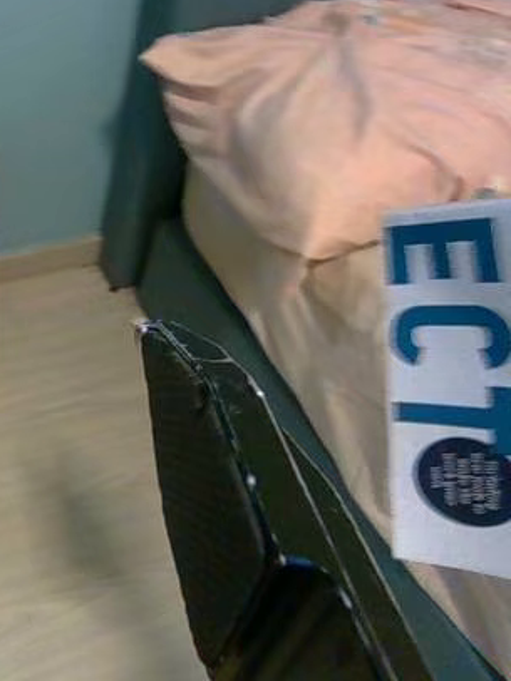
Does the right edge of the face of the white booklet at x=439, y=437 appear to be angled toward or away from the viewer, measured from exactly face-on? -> Toward.
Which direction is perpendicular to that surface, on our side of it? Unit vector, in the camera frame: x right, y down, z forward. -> x=-0.48, y=-0.02, z=-0.88
